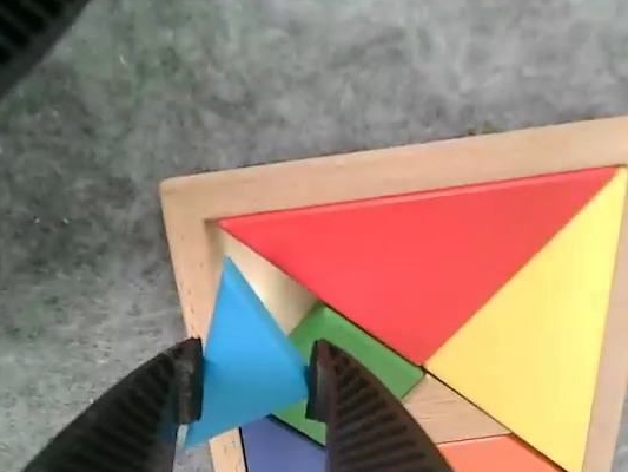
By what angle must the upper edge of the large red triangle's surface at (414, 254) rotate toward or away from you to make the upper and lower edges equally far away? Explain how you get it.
Normal (right, down, forward): (0.13, 0.28, -0.95)
Result: Turn it away from me by 19°.
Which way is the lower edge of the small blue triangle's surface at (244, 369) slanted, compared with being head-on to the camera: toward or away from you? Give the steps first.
Normal (right, down, forward): (0.00, 0.22, -0.97)
Result: Away from me.
